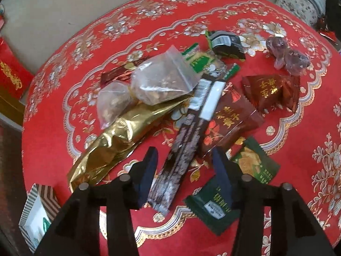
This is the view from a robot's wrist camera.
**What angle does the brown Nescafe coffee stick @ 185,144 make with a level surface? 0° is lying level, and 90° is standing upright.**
11 degrees

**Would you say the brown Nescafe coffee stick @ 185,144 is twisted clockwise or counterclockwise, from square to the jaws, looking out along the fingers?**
clockwise

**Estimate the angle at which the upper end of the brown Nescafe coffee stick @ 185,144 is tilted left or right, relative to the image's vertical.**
right by 24 degrees

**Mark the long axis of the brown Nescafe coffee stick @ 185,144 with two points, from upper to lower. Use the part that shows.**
214,76 and 155,211

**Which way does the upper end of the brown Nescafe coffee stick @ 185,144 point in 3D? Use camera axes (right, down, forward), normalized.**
x=0.41, y=-0.91, z=0.03

